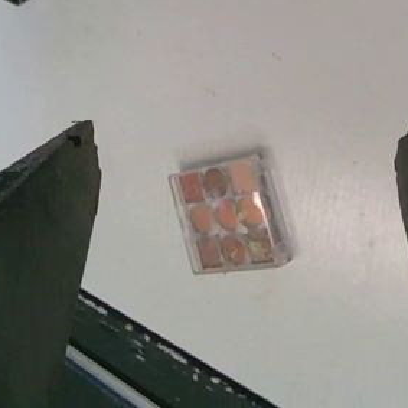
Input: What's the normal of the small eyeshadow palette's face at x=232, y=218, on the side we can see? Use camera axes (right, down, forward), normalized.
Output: x=-0.64, y=0.24, z=-0.73
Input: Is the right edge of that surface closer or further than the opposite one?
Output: Closer
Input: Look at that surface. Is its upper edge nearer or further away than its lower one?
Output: Nearer
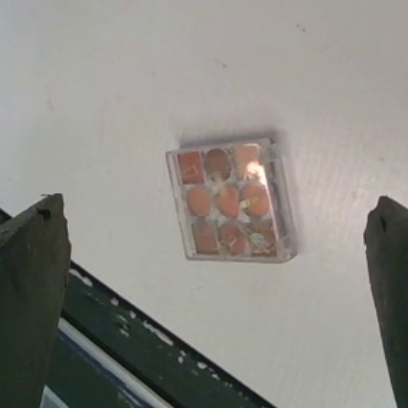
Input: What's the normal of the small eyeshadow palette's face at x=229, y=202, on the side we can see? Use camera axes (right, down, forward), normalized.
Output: x=-0.64, y=0.24, z=-0.73
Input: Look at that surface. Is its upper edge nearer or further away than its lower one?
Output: Nearer
